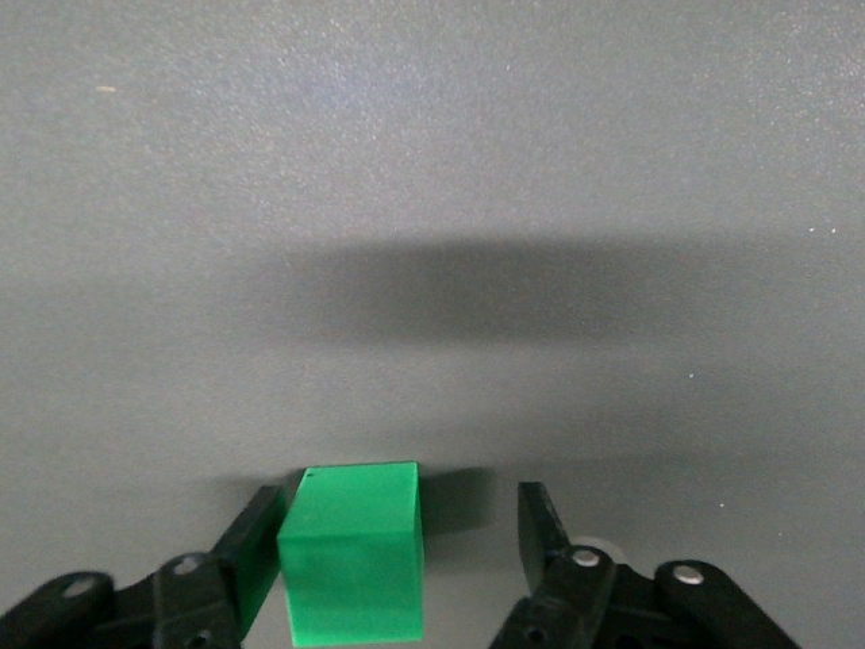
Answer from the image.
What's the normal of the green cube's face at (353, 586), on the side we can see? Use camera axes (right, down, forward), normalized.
[-0.01, 0.19, -0.98]

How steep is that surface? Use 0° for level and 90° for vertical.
2 degrees

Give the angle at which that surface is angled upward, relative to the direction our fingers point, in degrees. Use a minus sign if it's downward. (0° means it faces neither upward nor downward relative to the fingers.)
-6

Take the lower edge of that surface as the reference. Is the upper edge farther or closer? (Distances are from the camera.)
closer

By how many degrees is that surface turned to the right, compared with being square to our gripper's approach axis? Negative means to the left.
0

